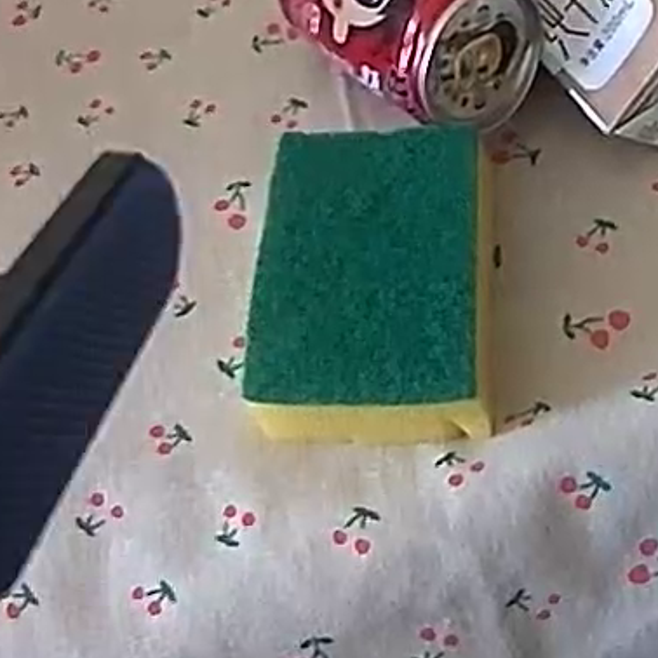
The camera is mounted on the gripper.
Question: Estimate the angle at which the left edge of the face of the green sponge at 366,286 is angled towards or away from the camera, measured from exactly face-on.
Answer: away by 14°

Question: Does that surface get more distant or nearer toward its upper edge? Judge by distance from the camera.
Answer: more distant

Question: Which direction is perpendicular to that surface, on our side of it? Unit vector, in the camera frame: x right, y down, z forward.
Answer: (-0.24, -0.48, -0.85)

